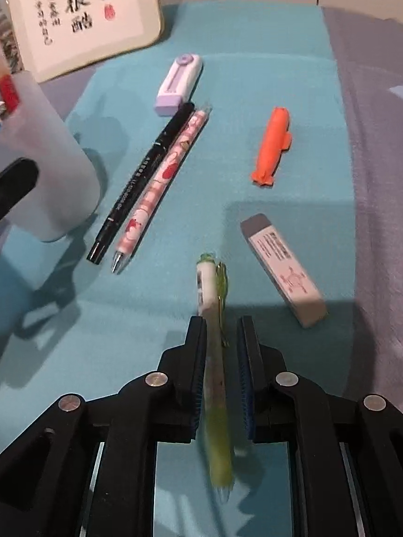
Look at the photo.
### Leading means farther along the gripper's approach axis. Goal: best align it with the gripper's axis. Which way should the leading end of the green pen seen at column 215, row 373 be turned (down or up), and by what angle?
Turn it down by 52°.

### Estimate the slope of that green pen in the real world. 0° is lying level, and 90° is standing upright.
2°.

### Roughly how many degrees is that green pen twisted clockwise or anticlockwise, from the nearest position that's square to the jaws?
Anticlockwise by 3°.

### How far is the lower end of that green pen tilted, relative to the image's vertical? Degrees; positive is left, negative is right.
-2

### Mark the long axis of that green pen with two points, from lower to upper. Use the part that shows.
column 220, row 490 and column 211, row 253

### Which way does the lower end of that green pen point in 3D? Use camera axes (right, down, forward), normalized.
x=0.01, y=0.94, z=-0.34

